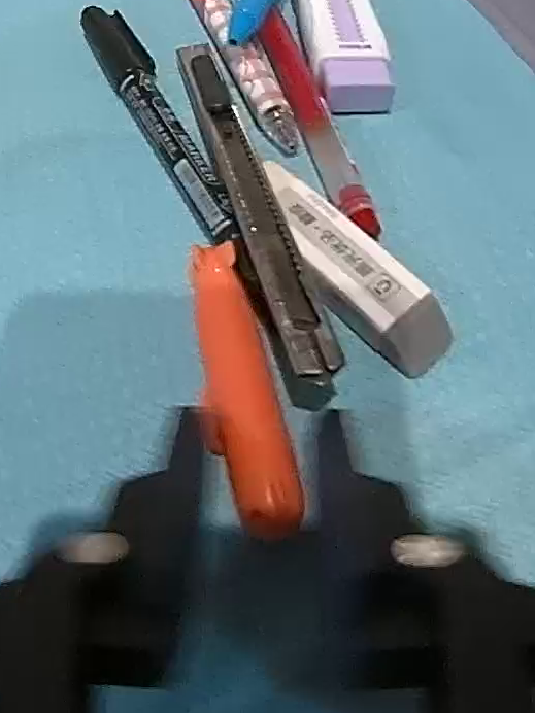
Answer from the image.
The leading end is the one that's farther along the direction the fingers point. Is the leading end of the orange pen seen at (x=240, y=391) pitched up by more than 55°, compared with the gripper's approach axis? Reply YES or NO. NO
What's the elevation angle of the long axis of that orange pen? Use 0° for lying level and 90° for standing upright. 1°
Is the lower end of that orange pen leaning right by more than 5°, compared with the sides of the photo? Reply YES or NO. YES
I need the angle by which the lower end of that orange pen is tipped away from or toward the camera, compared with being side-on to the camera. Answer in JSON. {"direction": "toward", "degrees": 25}
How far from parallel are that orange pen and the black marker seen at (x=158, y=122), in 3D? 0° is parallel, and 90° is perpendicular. 14°
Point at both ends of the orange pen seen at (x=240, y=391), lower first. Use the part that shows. (x=275, y=536) and (x=207, y=244)
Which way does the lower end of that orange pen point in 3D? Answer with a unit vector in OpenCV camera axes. (0.23, 0.87, -0.44)
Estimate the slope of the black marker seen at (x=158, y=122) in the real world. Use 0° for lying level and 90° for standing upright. 1°
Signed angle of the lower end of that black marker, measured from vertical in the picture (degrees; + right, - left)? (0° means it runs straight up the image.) 30
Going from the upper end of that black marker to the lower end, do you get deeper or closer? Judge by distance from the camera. closer
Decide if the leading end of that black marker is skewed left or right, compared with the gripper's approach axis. left
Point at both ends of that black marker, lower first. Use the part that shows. (x=226, y=239) and (x=92, y=4)
